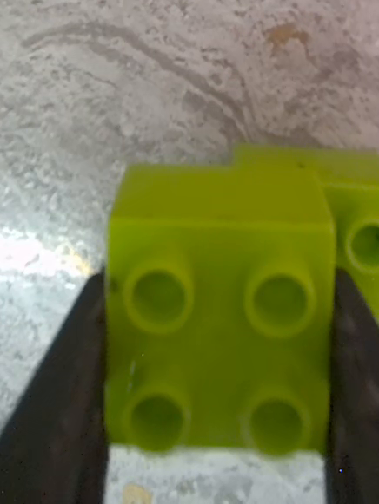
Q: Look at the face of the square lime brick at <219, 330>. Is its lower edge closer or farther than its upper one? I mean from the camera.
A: farther
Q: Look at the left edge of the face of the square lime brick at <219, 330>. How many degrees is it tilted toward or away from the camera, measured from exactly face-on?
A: away by 1 deg
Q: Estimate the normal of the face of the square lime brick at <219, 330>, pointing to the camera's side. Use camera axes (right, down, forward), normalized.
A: (-0.07, 0.37, -0.93)
